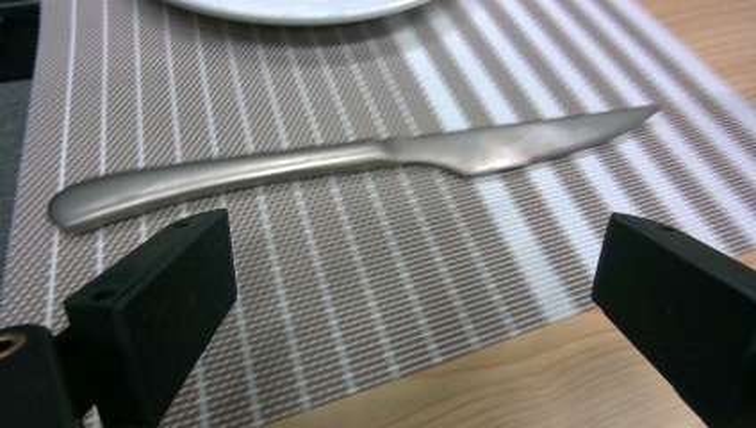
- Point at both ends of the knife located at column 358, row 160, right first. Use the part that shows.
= column 659, row 126 and column 44, row 197
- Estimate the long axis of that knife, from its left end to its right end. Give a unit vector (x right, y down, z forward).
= x=0.97, y=-0.14, z=0.18
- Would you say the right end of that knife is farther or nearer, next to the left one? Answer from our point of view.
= Farther.
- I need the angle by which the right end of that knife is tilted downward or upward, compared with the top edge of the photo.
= Up by 7°.
